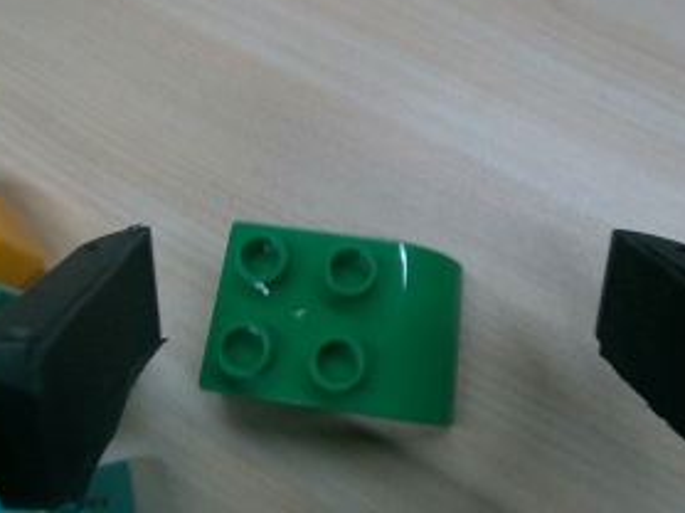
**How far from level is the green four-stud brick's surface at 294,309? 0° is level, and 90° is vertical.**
2°.

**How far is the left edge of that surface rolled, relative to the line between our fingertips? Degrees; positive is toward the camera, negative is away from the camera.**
-1

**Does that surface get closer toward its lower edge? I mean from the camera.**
Yes.

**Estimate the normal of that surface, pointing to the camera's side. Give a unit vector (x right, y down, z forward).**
[0.01, -0.24, -0.97]

